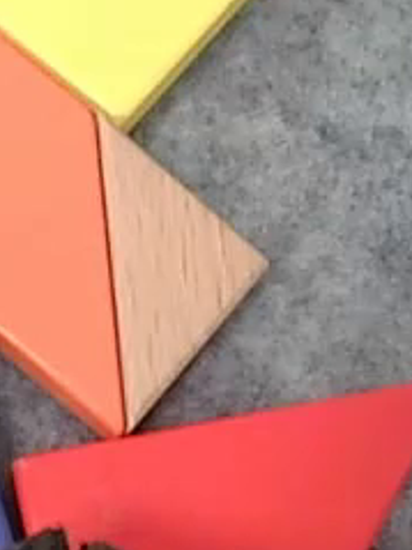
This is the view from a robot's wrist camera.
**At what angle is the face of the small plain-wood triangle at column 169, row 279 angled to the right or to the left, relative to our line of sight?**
Right by 16°.

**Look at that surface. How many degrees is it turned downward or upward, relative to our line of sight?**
Up by 20°.

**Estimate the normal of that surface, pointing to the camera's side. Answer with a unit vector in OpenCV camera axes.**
x=0.29, y=-0.33, z=-0.90

